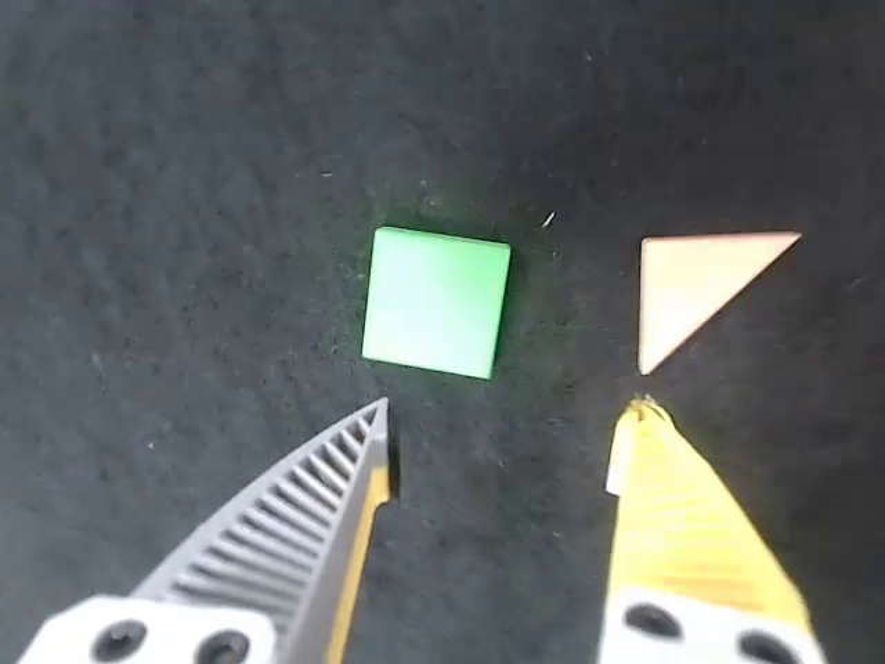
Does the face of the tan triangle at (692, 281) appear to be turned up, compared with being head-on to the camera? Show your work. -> Normal (right, down, forward): x=-0.11, y=0.26, z=-0.96
Result: Nope
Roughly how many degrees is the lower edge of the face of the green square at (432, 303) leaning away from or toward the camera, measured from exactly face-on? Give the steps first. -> Normal (right, down, forward): x=-0.10, y=0.24, z=-0.97
Result: 11° away
